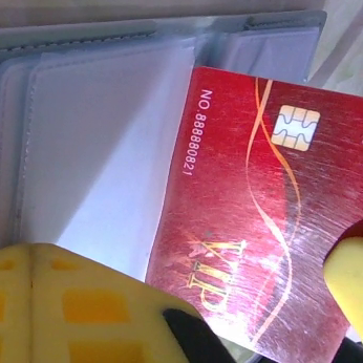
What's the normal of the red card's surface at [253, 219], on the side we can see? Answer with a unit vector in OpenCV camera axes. (-0.24, 0.36, -0.90)
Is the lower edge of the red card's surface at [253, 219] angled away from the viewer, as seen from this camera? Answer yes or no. yes
